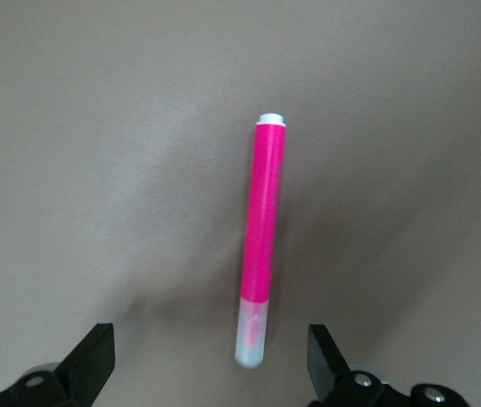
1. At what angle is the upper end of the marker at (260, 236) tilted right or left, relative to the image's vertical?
right by 5 deg
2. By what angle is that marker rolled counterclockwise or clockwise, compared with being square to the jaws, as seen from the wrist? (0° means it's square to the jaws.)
clockwise by 5 deg
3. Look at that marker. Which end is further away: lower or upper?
lower
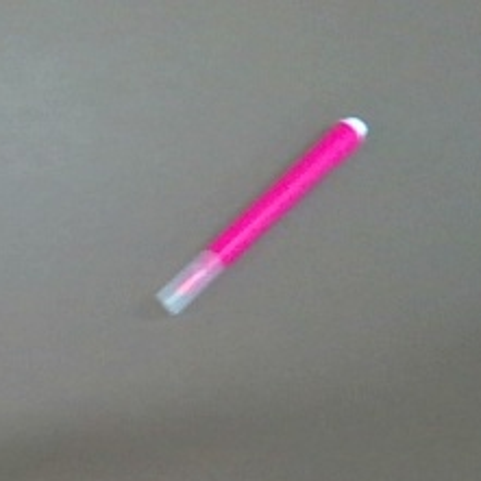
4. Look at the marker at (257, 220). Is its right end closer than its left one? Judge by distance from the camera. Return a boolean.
false
